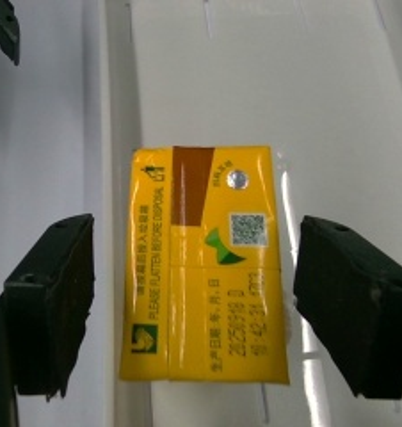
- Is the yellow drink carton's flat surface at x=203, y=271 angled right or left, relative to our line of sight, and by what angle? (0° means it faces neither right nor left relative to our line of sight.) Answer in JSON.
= {"direction": "right", "degrees": 5}
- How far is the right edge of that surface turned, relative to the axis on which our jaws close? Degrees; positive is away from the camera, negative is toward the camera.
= -2
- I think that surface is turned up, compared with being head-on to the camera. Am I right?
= yes
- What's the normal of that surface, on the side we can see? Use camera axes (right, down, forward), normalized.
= [0.08, -0.38, -0.92]
